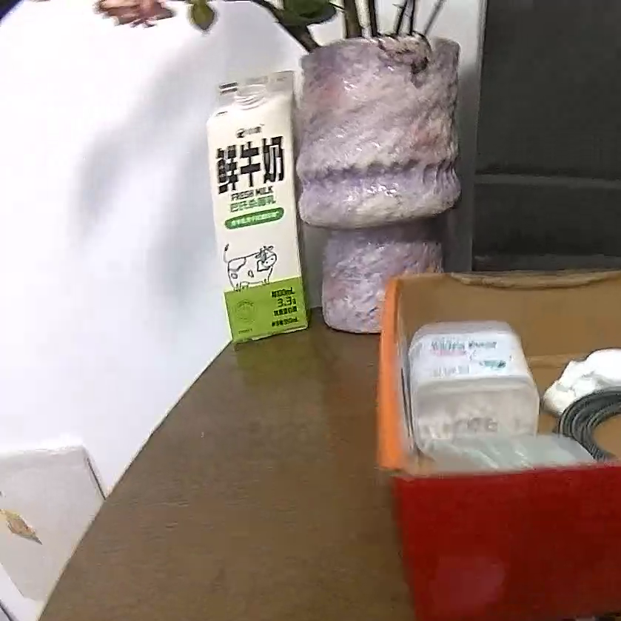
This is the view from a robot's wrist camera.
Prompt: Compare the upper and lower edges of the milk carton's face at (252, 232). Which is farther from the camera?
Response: lower

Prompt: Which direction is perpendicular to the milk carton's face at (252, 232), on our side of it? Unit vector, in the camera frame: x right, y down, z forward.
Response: x=-0.05, y=0.29, z=-0.96

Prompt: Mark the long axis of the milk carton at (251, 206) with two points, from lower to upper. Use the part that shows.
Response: (268, 336) and (248, 77)

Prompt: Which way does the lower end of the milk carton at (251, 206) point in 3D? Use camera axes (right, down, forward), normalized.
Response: x=0.16, y=0.95, z=0.27

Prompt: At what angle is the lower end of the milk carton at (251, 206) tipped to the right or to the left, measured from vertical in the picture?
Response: 4° right

